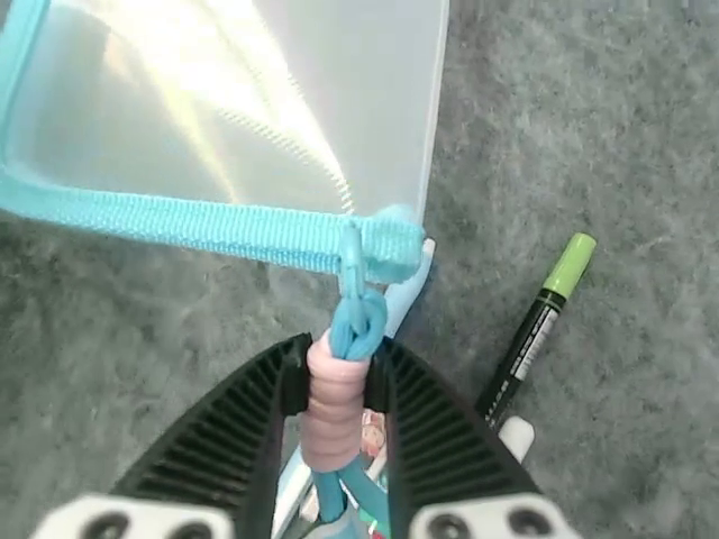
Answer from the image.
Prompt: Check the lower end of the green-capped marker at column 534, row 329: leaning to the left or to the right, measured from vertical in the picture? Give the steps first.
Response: Ends: lower column 482, row 421; upper column 588, row 235
Result: to the left

